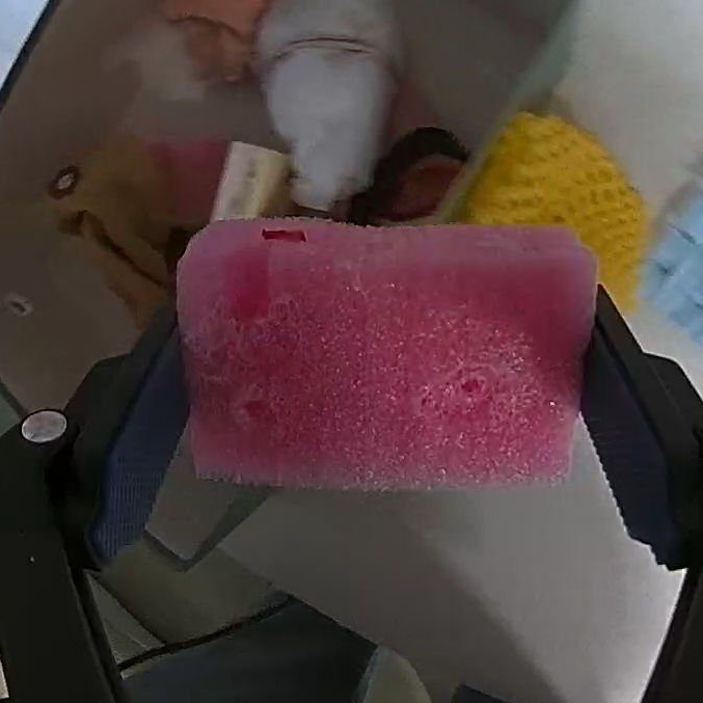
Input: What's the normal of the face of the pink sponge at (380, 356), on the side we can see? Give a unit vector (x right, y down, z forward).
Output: (-0.13, 0.41, -0.90)
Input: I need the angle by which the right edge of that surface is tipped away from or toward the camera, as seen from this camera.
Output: toward the camera by 5°
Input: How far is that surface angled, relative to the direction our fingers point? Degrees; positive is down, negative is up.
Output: -10
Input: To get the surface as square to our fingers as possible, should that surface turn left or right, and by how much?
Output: turn it right by 5°
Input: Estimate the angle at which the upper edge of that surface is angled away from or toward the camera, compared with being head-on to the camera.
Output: toward the camera by 25°
